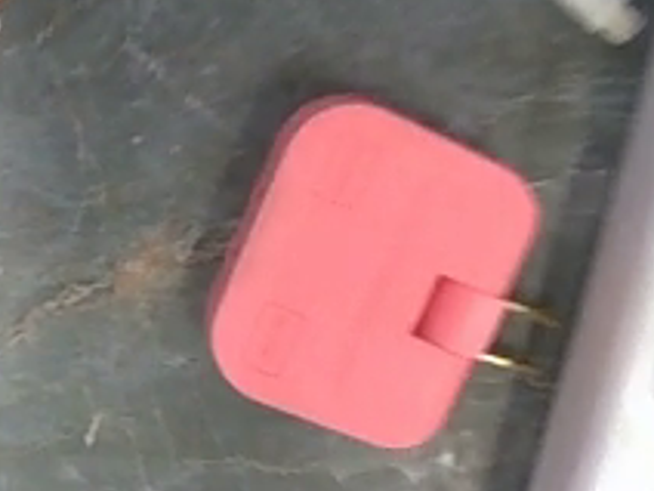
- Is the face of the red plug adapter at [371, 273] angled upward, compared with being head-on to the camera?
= No.
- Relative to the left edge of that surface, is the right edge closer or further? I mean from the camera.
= Further.
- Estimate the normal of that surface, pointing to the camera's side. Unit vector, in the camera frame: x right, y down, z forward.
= (0.18, 0.20, -0.96)
